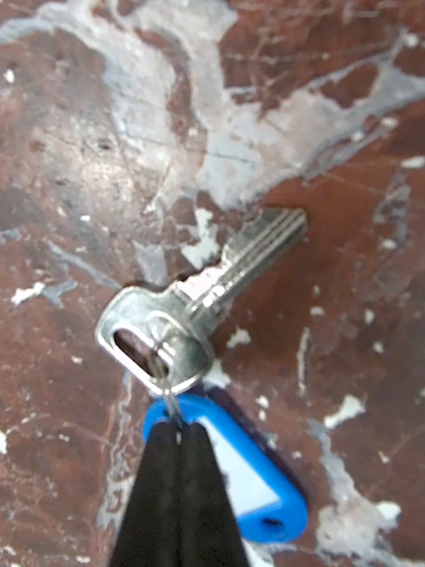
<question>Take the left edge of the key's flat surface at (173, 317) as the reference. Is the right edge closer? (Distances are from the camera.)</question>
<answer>Yep.</answer>
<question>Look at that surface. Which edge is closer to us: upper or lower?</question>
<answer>Upper.</answer>
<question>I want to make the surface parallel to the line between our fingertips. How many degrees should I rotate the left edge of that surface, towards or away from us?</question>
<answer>Turn it towards us by 16 degrees.</answer>
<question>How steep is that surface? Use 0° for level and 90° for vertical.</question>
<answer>5 degrees.</answer>
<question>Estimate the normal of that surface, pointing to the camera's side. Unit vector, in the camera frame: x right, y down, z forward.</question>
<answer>(-0.20, 0.52, -0.83)</answer>
